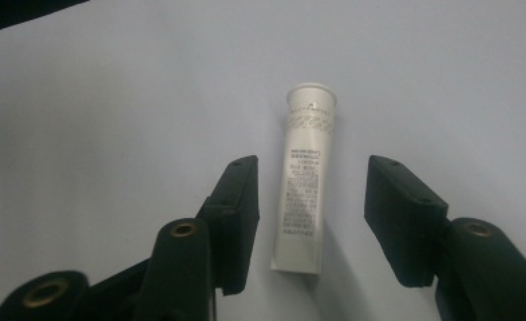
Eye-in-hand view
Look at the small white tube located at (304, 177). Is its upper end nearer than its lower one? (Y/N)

N

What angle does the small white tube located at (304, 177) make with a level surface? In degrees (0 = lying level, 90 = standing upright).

2 degrees

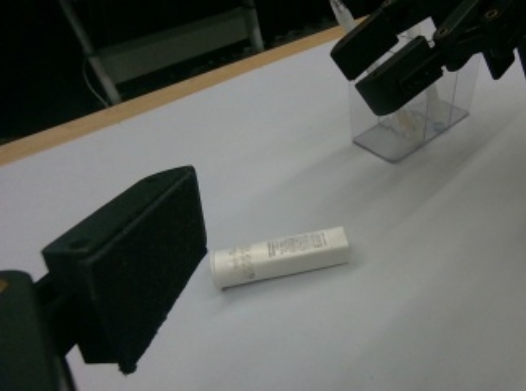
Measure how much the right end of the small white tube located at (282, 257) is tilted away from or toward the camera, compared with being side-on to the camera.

1 degree toward

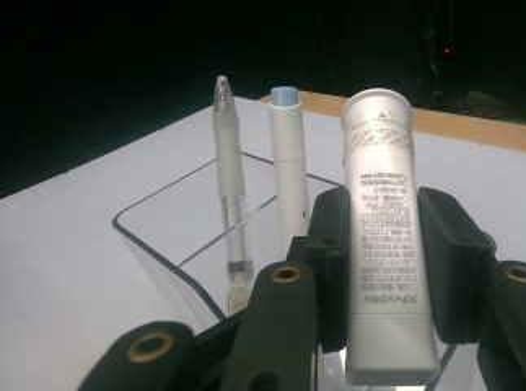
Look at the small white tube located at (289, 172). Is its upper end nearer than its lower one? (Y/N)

Y

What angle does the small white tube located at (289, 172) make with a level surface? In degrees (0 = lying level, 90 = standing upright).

69 degrees

